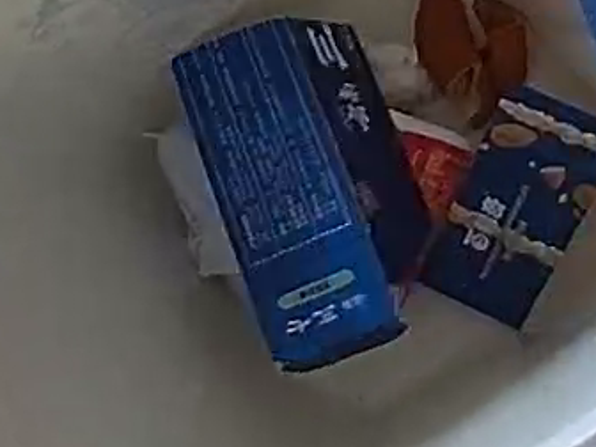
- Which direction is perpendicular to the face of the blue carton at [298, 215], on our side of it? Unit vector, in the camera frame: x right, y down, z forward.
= [-0.41, -0.15, -0.90]
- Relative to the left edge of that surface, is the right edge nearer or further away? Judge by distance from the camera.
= nearer
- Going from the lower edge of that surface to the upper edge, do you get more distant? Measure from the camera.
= yep
